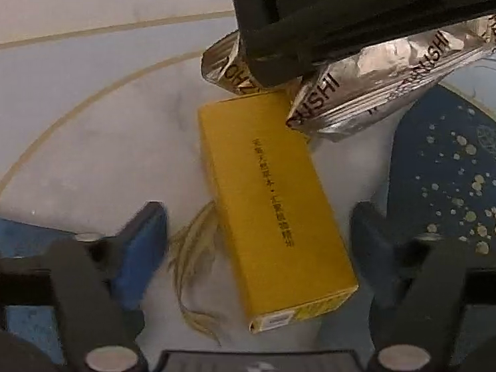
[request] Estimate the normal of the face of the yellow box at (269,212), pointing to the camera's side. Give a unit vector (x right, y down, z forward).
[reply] x=0.01, y=-0.46, z=-0.89
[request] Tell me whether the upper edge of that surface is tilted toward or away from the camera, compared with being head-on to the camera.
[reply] away
